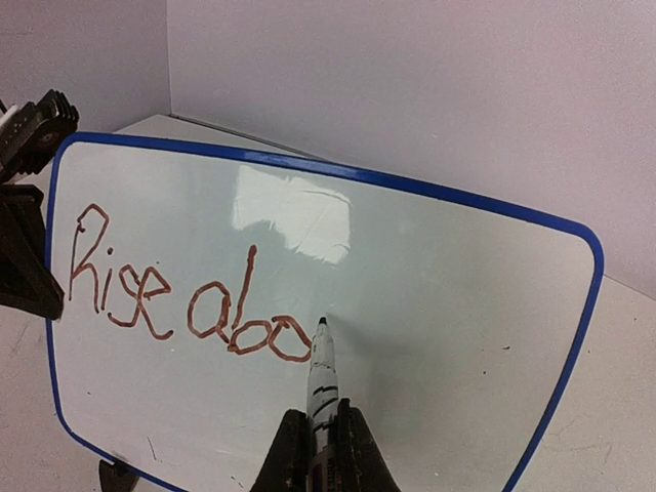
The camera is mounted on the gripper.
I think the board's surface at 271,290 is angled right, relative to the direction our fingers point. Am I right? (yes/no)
no
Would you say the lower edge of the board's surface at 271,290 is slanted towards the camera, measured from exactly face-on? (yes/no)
no
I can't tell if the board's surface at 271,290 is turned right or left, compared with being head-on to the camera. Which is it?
left
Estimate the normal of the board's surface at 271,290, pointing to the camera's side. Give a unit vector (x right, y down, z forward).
x=-0.12, y=0.11, z=-0.99
